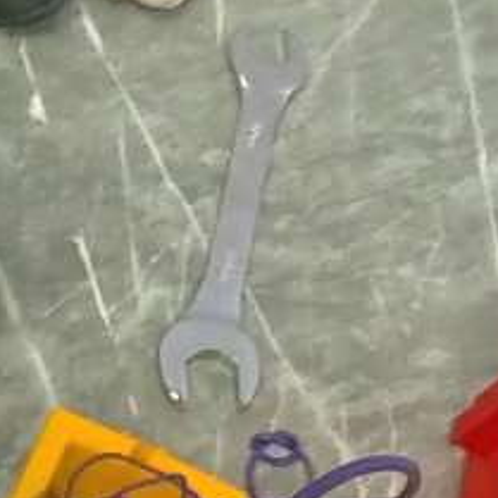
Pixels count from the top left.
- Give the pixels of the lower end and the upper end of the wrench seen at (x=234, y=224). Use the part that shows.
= (x=192, y=407) and (x=280, y=28)
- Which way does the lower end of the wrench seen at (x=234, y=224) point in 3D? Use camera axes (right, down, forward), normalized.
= (-0.18, 0.81, -0.56)
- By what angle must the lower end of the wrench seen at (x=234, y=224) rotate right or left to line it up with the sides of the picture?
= turn it 13° right
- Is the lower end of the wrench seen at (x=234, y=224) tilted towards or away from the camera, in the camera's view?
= towards
